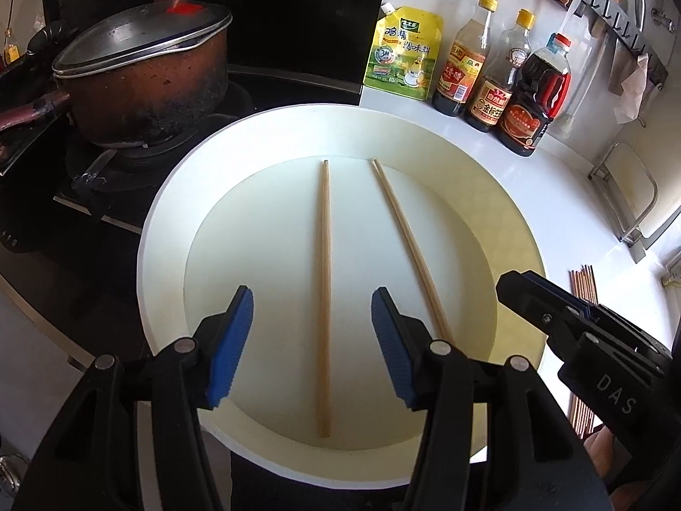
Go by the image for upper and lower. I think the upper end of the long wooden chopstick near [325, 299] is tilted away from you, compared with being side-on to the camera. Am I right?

Yes.

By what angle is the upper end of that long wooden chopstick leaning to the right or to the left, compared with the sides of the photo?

Right by 1°.

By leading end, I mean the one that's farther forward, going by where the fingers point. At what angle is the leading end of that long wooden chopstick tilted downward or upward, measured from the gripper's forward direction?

Up by 37°.

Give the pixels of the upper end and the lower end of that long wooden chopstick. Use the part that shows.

[325, 159] and [322, 437]

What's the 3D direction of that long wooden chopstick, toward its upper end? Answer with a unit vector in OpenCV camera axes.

x=-0.03, y=-0.86, z=0.51

